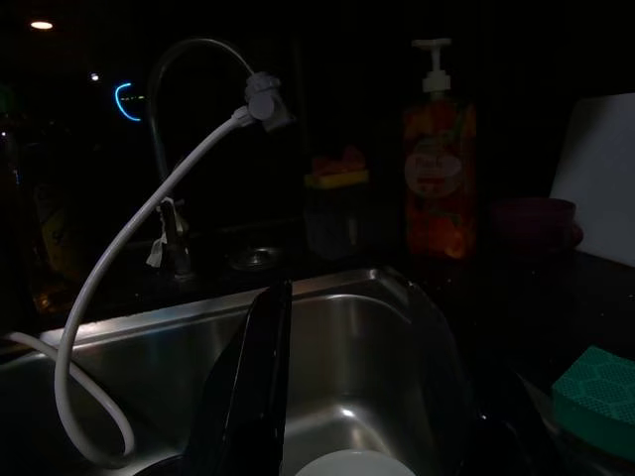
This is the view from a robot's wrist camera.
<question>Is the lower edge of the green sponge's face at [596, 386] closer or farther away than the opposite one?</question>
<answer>closer</answer>
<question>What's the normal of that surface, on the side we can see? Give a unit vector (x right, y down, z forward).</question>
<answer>(-0.10, -0.95, -0.29)</answer>
